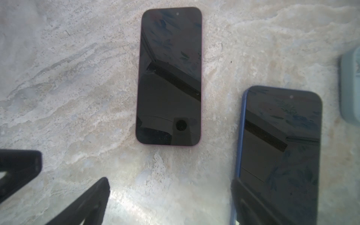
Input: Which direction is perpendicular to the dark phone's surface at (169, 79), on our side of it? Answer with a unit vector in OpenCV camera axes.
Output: [-0.02, -0.11, -0.99]
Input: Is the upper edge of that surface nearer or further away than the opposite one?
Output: Further away.
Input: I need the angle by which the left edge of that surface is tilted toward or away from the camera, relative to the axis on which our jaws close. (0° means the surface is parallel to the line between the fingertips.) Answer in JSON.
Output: {"direction": "away", "degrees": 6}
